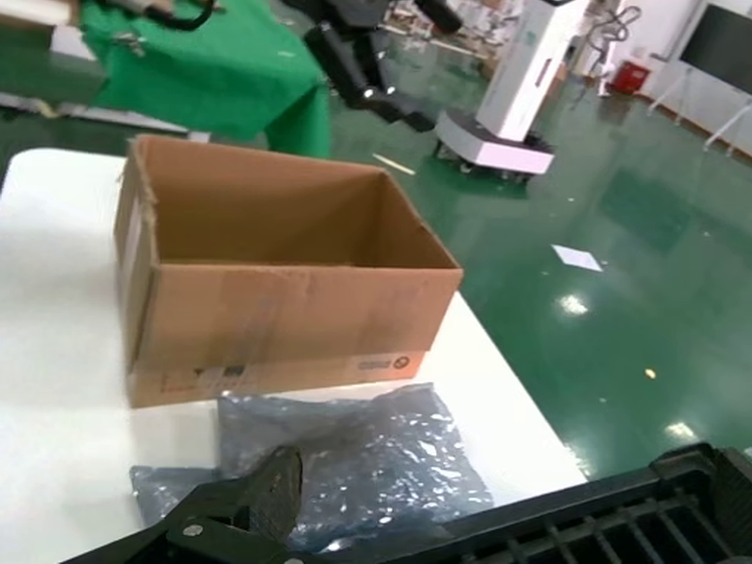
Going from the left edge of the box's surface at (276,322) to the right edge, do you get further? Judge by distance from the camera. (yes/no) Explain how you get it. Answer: Normal (right, down, forward): x=0.35, y=0.64, z=-0.69
Result: yes
